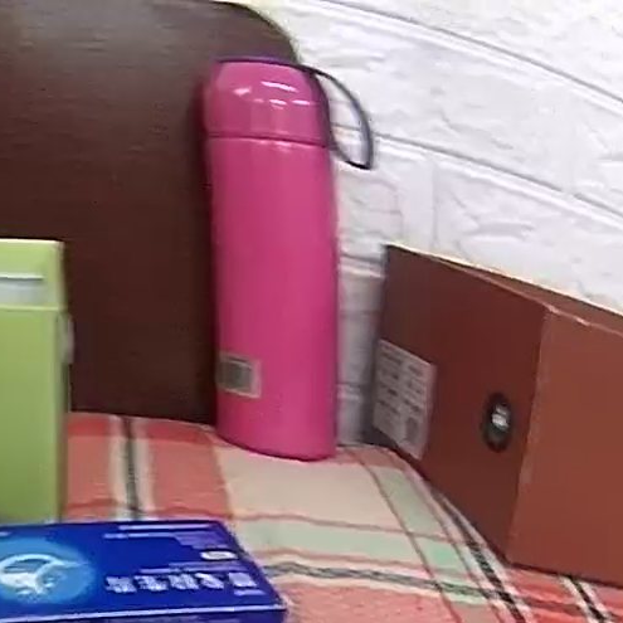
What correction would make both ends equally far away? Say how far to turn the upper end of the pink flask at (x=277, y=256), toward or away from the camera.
Turn it away from the camera by 2°

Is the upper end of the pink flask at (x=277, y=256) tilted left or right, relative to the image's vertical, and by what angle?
Left by 2°

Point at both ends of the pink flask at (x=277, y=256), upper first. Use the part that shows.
(x=262, y=60) and (x=275, y=455)

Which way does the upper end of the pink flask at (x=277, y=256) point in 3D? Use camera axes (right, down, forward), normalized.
(0.07, -0.99, -0.08)

